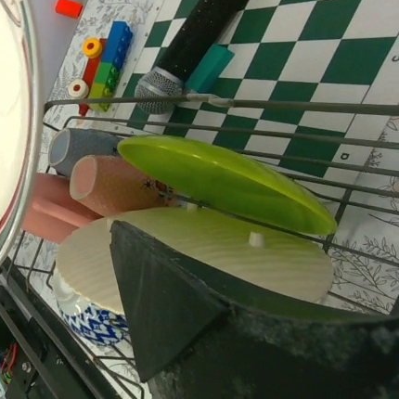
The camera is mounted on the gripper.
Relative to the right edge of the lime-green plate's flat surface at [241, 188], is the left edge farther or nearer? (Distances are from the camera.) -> farther
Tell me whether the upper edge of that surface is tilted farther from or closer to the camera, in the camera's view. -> closer to the camera
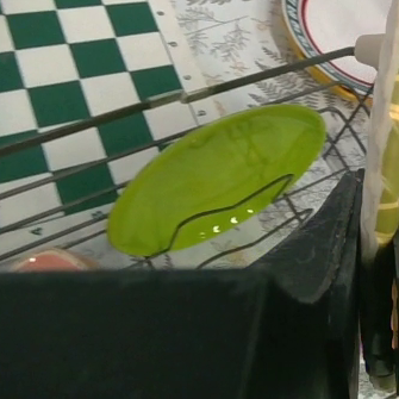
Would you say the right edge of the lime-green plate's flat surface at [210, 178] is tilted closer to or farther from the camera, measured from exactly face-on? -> farther from the camera
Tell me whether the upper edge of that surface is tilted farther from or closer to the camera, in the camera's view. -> closer to the camera
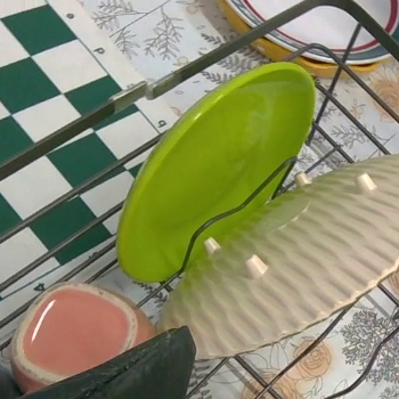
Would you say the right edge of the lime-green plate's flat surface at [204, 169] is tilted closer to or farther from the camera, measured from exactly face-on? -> farther from the camera
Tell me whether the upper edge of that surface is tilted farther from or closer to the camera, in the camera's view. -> closer to the camera
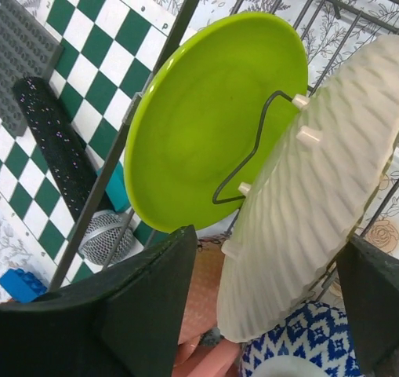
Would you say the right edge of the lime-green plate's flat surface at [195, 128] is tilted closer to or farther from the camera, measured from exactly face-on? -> farther from the camera
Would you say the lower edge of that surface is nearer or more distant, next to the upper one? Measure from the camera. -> more distant
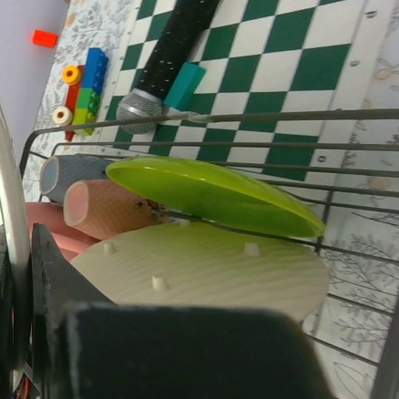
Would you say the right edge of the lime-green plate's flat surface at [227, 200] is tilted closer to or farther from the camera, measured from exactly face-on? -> closer to the camera
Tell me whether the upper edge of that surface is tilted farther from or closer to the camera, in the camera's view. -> closer to the camera
